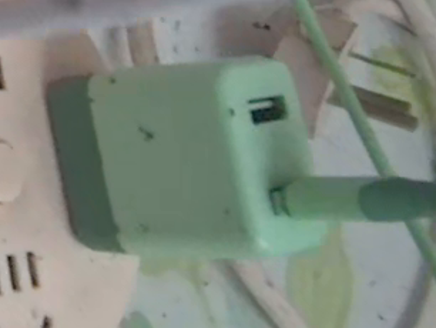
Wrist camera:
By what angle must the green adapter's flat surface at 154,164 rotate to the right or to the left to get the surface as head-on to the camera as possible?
Turn it right by 35 degrees.
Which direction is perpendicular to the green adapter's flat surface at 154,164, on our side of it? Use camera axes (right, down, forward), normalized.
[-0.53, 0.13, -0.84]
